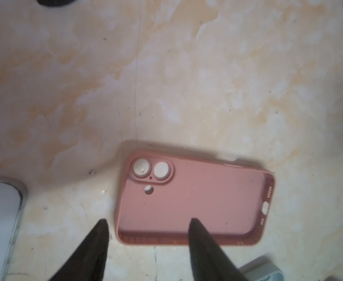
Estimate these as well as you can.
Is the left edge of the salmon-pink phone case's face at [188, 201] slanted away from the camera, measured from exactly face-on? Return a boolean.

false

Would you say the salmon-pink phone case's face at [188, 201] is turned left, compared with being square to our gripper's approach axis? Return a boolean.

false

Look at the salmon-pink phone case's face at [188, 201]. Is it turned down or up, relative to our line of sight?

down

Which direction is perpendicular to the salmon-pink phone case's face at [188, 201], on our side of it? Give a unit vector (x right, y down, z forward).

x=0.35, y=0.12, z=-0.93

